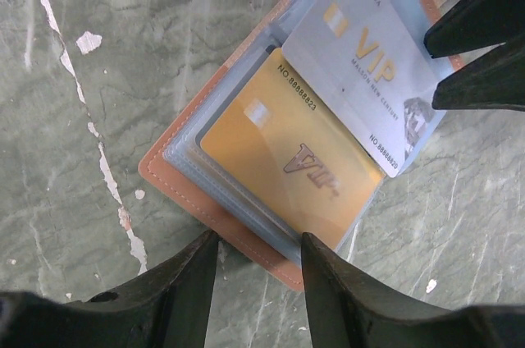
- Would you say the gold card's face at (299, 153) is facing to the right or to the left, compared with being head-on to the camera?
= right
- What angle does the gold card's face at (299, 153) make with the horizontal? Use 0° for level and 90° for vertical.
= 2°
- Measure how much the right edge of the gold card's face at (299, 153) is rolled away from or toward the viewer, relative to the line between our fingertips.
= away by 22°
